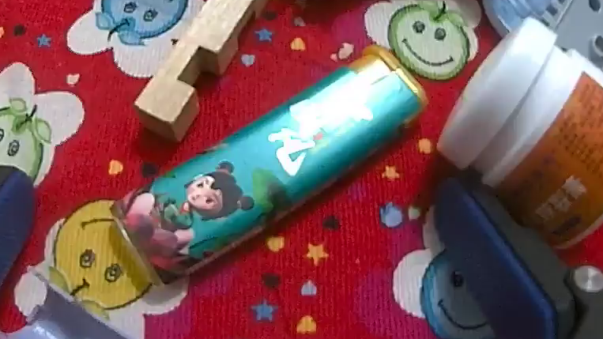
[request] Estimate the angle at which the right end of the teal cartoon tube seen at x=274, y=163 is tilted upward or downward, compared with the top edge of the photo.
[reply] 33° up
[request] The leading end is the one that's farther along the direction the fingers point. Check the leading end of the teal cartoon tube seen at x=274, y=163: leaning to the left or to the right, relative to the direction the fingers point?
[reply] right
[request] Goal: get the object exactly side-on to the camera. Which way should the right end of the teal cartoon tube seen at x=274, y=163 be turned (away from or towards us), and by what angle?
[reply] turn it 17° towards us
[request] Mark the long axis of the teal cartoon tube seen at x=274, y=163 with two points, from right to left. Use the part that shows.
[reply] x=408, y=69 and x=135, y=248
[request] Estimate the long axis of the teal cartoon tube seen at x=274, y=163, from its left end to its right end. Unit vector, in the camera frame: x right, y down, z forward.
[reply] (0.79, -0.54, 0.30)
